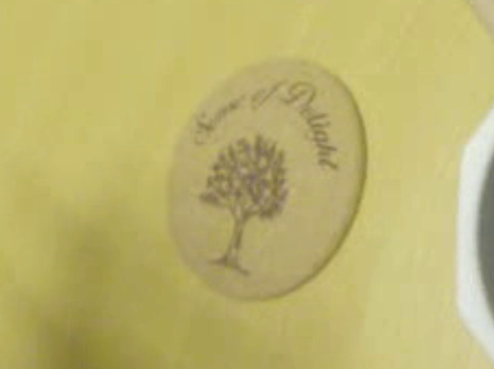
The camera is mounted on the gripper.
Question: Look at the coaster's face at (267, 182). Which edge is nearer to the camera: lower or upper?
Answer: Lower.

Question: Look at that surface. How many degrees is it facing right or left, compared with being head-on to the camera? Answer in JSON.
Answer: {"direction": "left", "degrees": 40}

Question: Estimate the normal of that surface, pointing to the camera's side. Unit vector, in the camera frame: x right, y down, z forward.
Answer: [-0.65, -0.26, -0.72]

